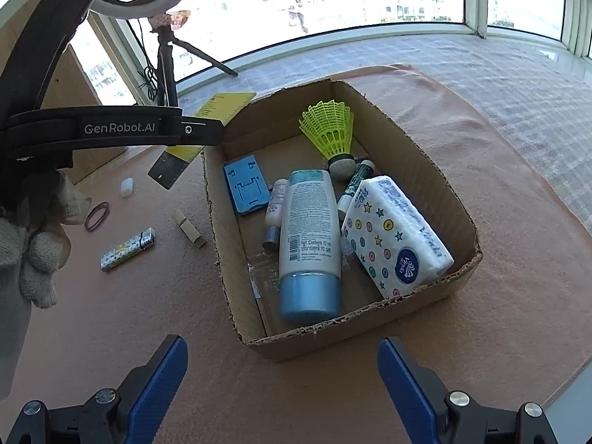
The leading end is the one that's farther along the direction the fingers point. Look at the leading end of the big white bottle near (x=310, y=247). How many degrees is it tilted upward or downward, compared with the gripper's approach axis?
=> 46 degrees upward
